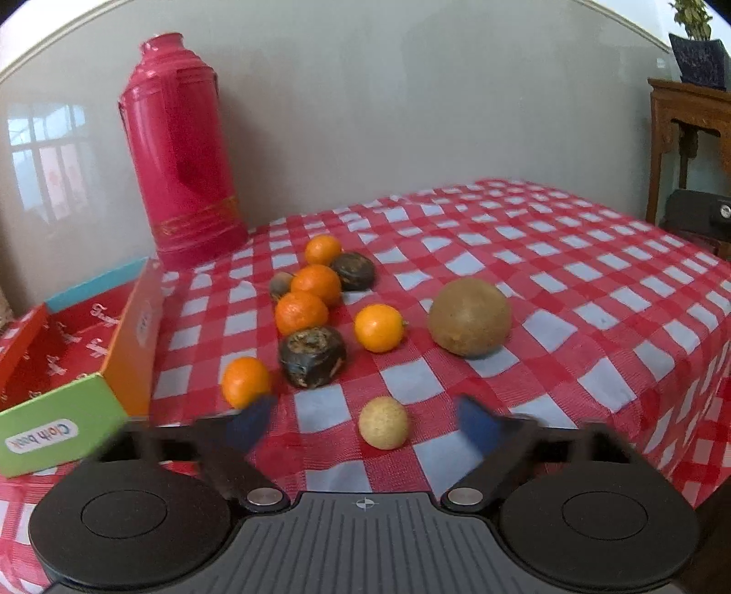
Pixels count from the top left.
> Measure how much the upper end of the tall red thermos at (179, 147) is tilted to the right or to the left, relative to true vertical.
Right by 2°
